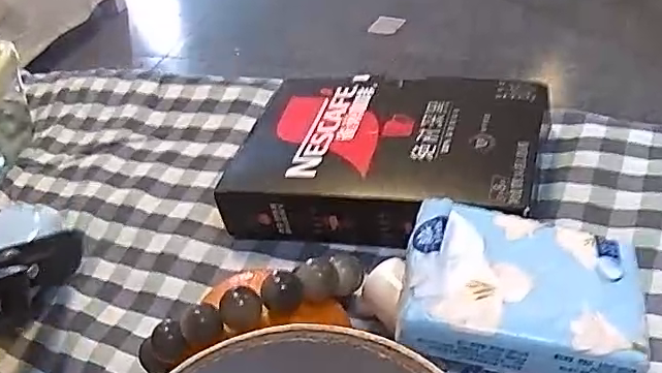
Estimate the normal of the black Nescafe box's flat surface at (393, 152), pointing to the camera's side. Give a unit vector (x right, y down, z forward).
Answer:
[-0.22, -0.72, -0.66]
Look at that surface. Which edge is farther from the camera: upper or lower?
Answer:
The upper edge
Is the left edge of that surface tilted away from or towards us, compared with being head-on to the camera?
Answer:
Away from us
